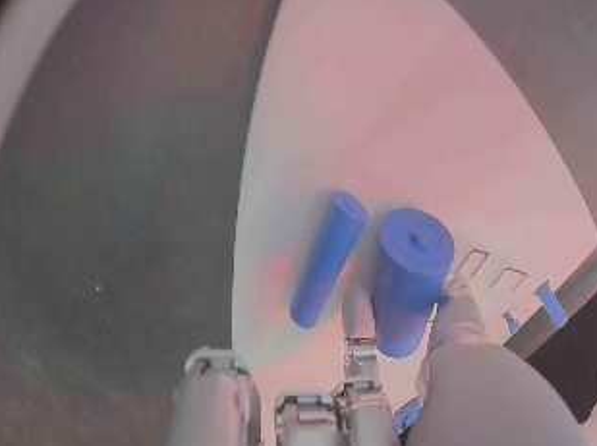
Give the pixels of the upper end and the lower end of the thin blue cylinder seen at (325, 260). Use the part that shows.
(354, 197) and (298, 325)
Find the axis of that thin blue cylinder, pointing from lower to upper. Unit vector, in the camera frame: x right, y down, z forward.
x=0.35, y=-0.79, z=-0.50
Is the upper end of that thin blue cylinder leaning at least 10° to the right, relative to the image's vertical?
Yes.
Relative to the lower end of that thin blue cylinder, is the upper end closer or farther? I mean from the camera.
Closer.
